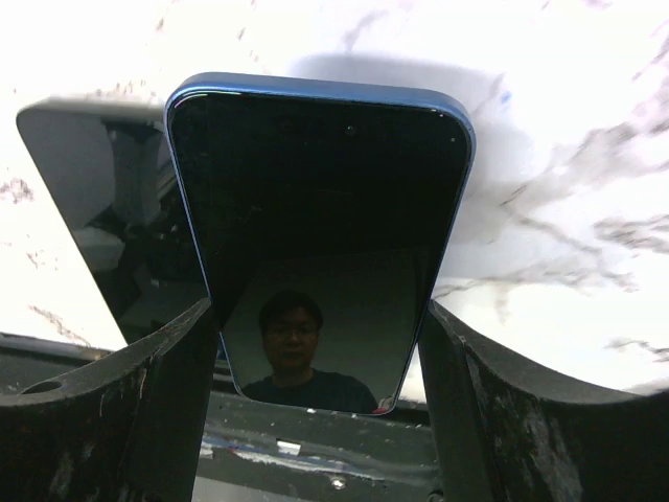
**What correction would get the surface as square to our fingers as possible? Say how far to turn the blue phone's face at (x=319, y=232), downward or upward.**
Turn it downward by 6°.

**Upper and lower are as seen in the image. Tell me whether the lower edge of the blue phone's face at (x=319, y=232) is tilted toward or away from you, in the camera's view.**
Away from me.

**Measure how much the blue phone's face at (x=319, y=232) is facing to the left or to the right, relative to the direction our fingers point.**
To the left by 5°.

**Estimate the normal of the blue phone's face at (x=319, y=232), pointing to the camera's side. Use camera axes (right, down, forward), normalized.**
x=-0.08, y=0.68, z=-0.72

